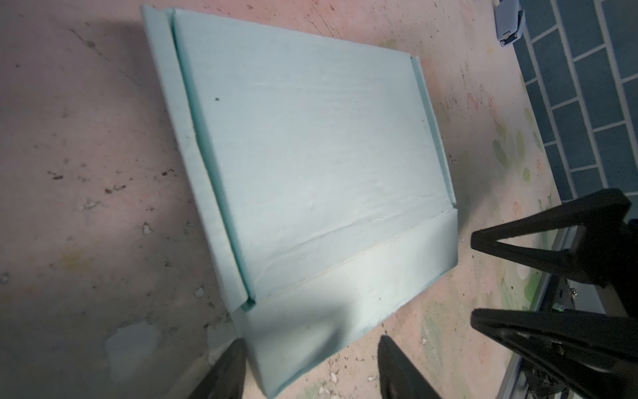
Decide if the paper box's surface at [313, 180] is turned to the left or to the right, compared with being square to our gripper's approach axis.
Right.

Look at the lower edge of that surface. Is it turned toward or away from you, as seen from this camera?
Toward.

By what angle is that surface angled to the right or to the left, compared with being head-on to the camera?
31° right.

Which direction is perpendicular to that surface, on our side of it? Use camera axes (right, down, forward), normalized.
x=0.52, y=-0.22, z=-0.83

